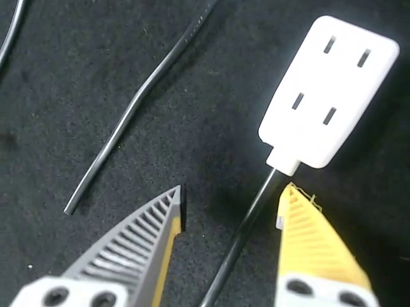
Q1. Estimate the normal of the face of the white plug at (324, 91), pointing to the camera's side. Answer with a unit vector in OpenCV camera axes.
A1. (-0.33, 0.01, -0.94)

